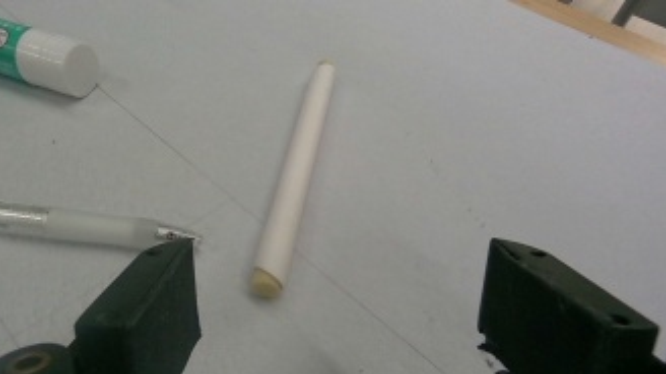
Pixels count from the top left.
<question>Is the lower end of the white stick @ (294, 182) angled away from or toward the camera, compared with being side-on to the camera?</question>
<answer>toward the camera</answer>
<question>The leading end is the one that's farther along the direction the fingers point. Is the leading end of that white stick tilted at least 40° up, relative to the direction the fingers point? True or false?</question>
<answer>false</answer>
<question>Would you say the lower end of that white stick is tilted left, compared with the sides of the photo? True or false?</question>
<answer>true</answer>
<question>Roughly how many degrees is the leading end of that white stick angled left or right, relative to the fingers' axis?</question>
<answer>right by 12°</answer>
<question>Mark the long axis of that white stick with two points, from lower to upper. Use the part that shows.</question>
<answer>(263, 296) and (327, 61)</answer>
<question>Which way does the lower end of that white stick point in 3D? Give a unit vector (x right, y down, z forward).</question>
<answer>[-0.12, 0.66, -0.74]</answer>
